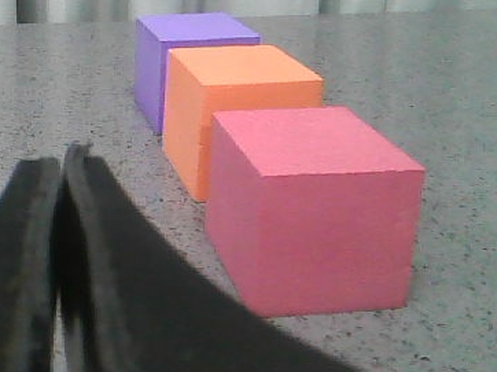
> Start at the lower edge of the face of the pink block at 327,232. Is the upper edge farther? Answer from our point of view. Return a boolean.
false
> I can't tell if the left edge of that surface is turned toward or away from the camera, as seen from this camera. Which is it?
toward
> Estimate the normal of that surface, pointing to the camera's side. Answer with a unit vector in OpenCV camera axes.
[0.31, 0.44, -0.85]
